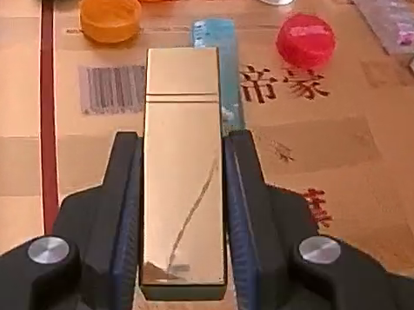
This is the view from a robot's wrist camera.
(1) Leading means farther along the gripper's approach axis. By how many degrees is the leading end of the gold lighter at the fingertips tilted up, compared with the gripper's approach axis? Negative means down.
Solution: 37
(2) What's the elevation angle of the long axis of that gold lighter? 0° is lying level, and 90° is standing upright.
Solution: 9 degrees
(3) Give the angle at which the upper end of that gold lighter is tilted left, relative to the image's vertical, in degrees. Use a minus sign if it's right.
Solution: 1
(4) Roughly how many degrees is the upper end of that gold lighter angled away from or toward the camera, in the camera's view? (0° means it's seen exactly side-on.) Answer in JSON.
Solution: {"direction": "away", "degrees": 21}
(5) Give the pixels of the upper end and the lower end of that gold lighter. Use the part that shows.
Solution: [180, 47] and [185, 300]
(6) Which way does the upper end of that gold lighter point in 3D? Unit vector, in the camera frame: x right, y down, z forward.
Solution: (-0.04, -0.93, 0.37)
